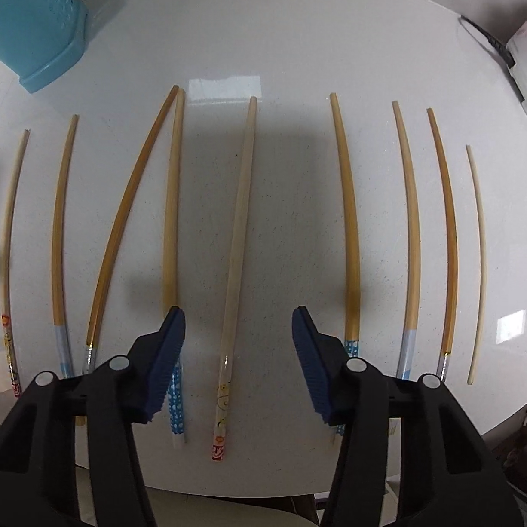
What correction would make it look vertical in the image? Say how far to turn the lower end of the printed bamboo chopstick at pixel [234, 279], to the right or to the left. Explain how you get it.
Ends: lower [216, 460]; upper [253, 96]
Result: turn it 6° to the right
